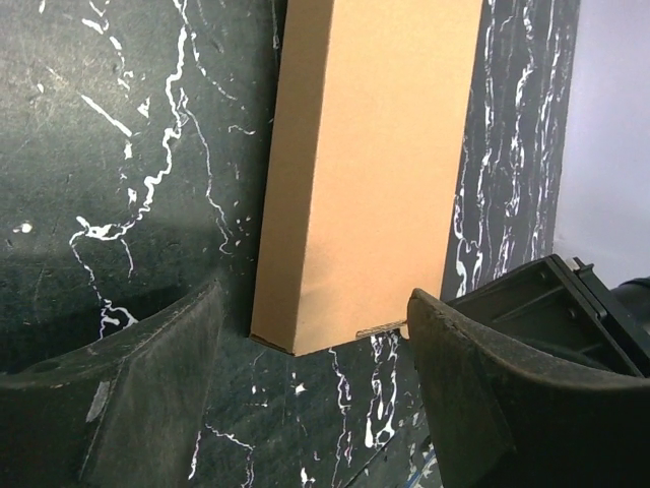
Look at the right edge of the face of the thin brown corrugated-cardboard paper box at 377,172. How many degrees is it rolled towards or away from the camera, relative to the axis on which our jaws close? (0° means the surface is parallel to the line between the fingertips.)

47 degrees away

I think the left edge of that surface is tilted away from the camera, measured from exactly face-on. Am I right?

Nope

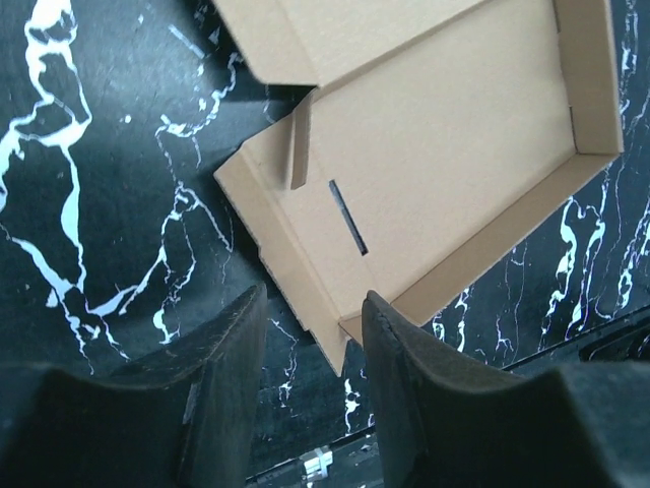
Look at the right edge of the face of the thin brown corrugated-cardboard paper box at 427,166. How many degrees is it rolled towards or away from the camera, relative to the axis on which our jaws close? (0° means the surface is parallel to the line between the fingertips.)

27 degrees away

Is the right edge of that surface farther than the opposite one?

Yep

